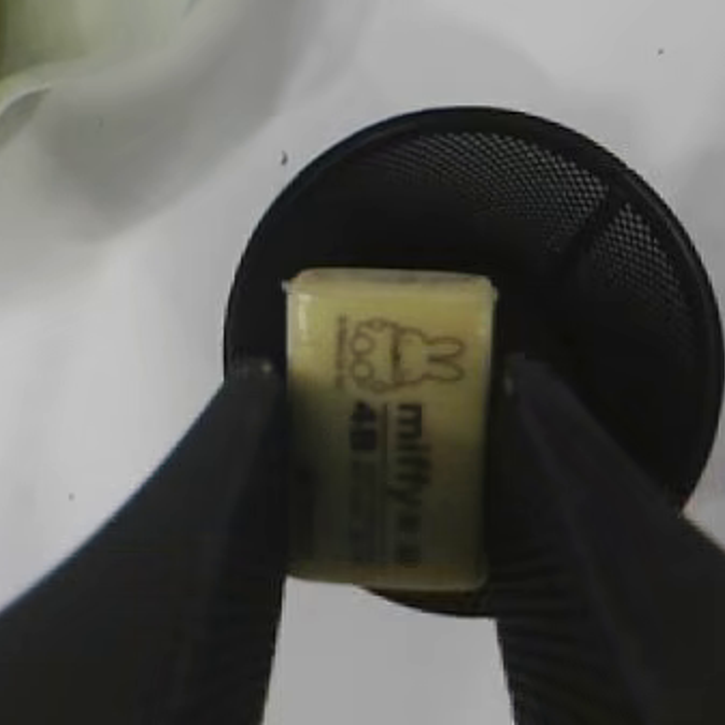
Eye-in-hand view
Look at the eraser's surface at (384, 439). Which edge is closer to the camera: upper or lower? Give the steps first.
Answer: Normal (right, down, forward): x=-0.11, y=0.26, z=-0.96
Result: The upper edge.
